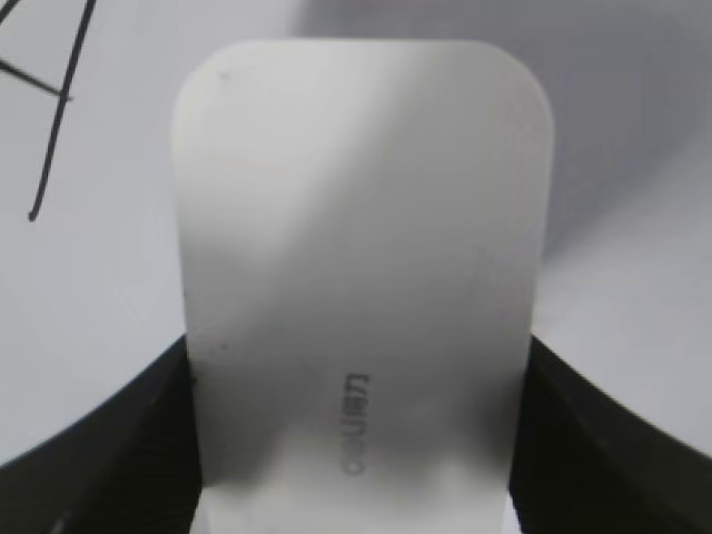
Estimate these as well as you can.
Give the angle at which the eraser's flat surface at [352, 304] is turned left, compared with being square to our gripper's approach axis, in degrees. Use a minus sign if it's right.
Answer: 4
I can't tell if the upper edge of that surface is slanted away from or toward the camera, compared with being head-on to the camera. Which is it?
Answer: Toward.
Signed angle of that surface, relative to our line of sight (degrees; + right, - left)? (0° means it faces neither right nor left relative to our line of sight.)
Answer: -3
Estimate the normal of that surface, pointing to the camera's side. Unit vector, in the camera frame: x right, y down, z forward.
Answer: [-0.04, 0.30, -0.95]
